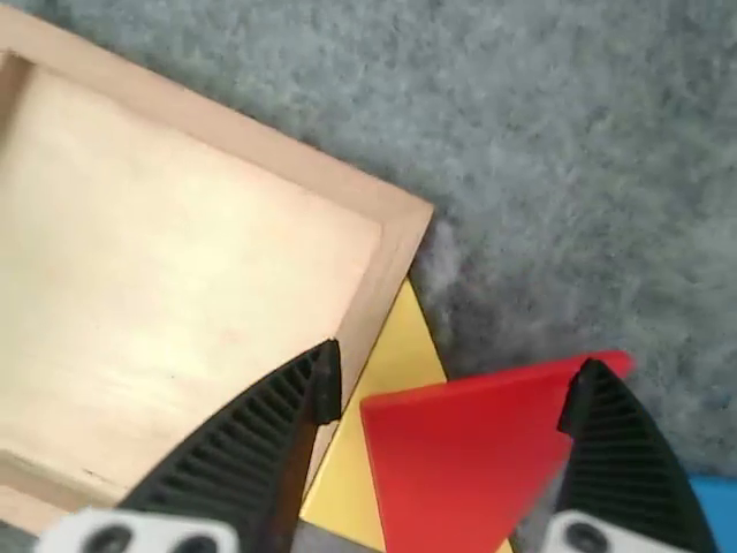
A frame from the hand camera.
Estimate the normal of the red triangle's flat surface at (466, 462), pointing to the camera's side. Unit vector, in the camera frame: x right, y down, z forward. [0.01, 0.15, -0.99]
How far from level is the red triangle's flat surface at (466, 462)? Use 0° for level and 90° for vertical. 7°
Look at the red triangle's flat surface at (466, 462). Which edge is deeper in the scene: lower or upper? lower
